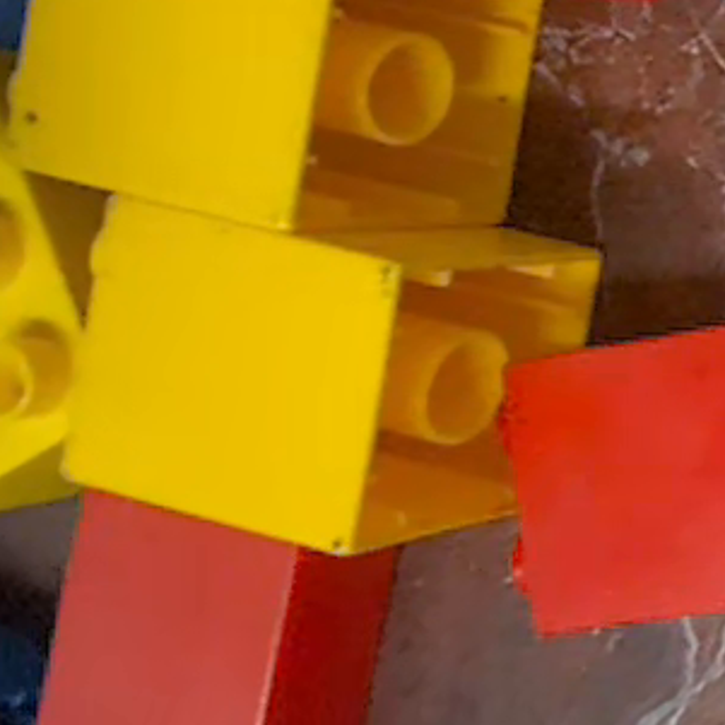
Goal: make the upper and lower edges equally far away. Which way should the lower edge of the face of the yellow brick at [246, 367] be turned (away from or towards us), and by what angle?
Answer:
turn it towards us by 8°
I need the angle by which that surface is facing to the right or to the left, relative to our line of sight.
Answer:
left by 48°
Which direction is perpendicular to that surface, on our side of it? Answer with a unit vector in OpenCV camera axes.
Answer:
[-0.70, 0.09, -0.70]
